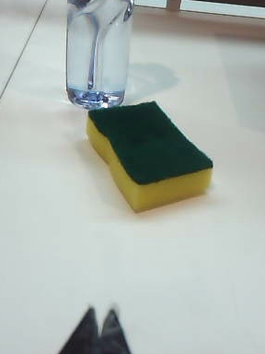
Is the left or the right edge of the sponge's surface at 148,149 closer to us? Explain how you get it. Normal (right, down, forward): x=0.10, y=-0.75, z=-0.65
Result: The left edge.
